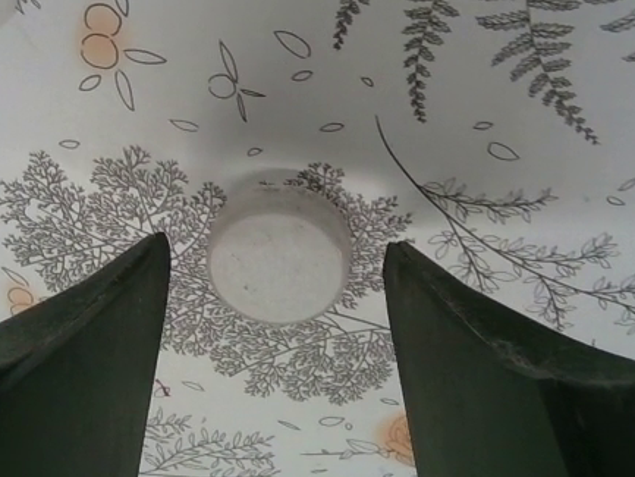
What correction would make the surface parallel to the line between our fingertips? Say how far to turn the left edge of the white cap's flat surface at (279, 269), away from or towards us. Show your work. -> Normal (right, down, forward): x=0.03, y=0.53, z=-0.85
Line between the fingertips: x=1.00, y=0.00, z=0.06
Result: turn it towards us by 1 deg
